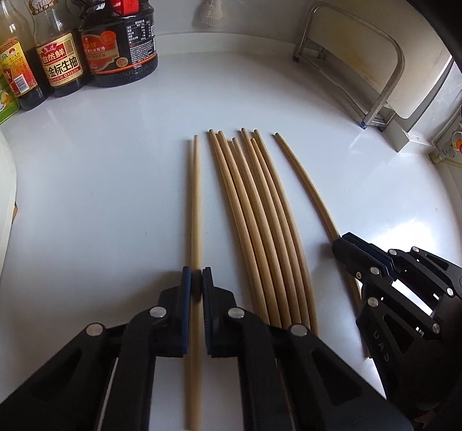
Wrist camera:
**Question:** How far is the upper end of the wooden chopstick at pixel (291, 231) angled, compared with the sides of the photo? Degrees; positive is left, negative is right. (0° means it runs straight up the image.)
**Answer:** 17

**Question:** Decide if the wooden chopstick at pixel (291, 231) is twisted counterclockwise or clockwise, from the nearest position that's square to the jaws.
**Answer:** counterclockwise

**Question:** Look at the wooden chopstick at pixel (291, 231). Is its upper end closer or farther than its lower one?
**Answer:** farther

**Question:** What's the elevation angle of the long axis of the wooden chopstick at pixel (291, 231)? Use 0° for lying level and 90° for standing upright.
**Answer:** 1 deg

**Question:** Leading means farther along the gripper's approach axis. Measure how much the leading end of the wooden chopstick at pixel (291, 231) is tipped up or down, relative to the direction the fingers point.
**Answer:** 52 deg up

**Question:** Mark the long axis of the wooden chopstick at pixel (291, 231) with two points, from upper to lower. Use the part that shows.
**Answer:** (251, 131) and (315, 335)

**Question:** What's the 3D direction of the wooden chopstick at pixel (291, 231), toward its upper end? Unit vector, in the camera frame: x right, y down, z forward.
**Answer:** [-0.23, -0.90, 0.37]

